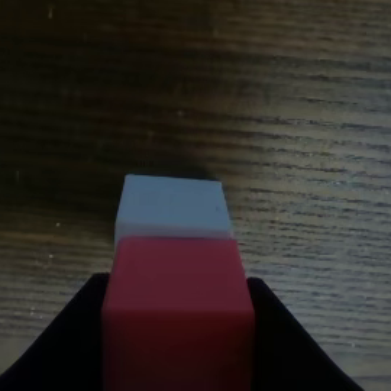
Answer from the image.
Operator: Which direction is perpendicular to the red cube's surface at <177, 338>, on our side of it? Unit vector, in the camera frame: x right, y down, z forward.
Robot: [0.07, 0.31, -0.95]
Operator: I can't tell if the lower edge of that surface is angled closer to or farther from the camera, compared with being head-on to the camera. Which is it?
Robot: Farther.
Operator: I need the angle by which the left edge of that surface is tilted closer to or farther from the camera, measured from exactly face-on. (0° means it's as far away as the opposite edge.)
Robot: Closer by 2 degrees.
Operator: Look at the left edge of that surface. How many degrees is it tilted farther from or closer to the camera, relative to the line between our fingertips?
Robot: Closer by 5 degrees.
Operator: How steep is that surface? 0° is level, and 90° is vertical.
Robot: 6 degrees.
